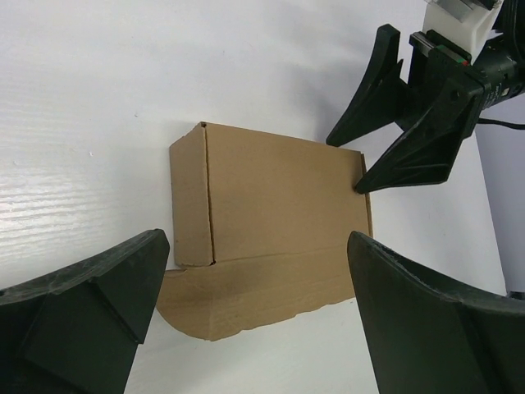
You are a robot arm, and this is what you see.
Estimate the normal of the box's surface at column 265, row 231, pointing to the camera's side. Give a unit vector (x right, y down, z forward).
(0.64, -0.13, -0.76)
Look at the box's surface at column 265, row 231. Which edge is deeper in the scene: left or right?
the right edge
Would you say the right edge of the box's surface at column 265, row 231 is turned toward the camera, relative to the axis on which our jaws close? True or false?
false
